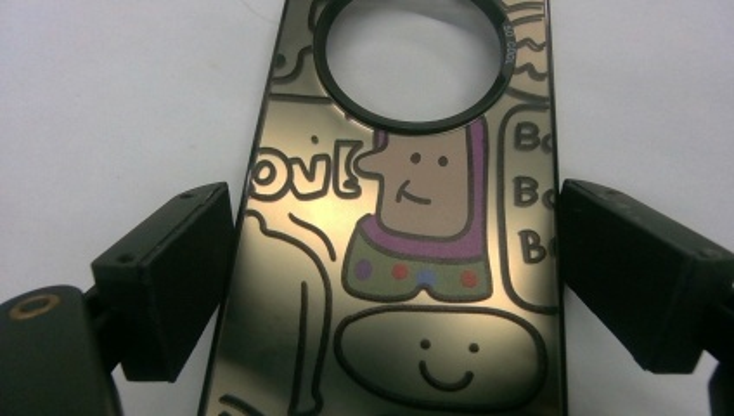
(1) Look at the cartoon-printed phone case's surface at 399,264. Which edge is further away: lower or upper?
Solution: upper
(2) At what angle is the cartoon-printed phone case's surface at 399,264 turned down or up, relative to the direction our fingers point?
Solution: up by 37 deg
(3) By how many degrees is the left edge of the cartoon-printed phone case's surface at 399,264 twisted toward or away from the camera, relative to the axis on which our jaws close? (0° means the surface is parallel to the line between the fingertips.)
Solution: away by 2 deg
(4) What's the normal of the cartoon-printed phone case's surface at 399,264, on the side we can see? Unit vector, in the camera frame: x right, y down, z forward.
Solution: [-0.03, -0.32, -0.95]
